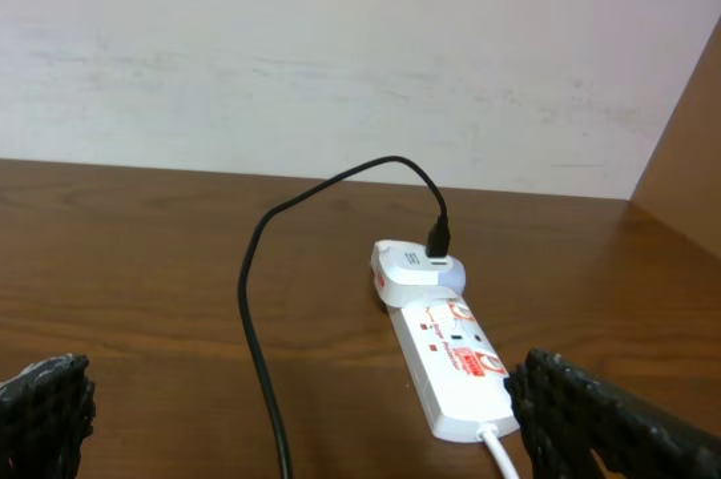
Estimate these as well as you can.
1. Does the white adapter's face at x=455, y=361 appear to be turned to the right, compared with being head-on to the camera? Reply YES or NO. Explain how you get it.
Normal (right, down, forward): (0.15, -0.85, -0.51)
Result: YES
